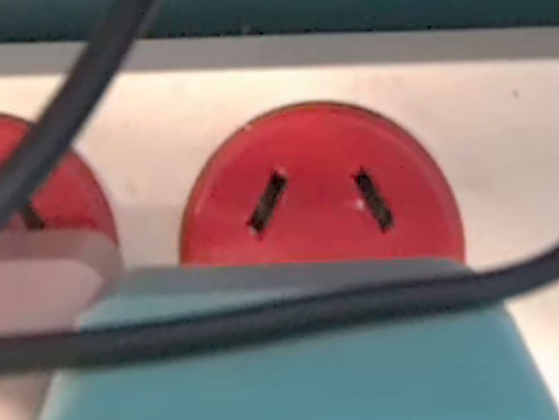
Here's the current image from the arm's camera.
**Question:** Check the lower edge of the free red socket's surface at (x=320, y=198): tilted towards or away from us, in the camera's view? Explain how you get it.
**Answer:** Normal (right, down, forward): x=0.00, y=0.21, z=-0.98
Result: Away

